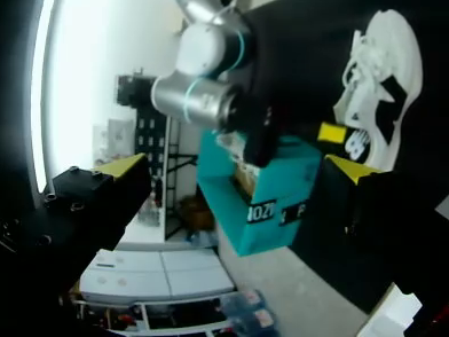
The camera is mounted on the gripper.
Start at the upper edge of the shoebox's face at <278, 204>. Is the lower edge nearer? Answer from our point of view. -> no
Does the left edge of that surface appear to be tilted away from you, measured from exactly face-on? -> no
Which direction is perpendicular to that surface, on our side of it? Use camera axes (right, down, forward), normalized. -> (0.36, 0.45, -0.81)
